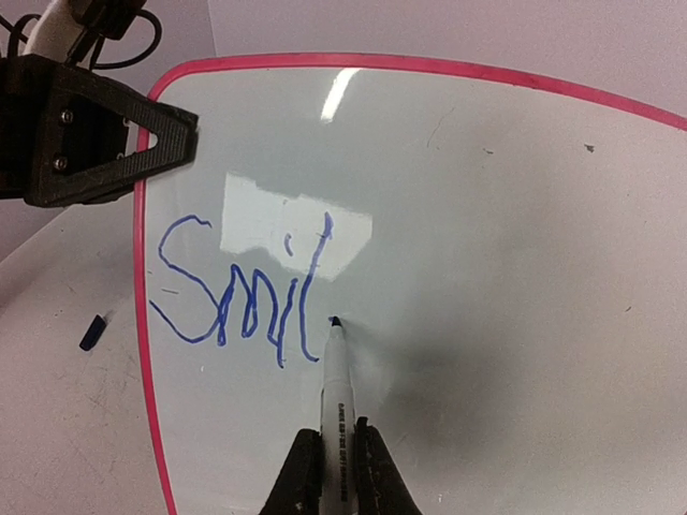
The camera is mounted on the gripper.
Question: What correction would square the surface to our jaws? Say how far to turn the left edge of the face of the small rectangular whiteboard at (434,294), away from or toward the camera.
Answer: turn it 10 degrees toward the camera

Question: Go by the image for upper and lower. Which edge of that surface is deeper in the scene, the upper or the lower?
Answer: lower

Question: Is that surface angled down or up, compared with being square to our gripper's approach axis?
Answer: up

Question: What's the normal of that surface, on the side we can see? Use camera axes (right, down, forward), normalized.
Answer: [-0.15, 0.14, -0.98]

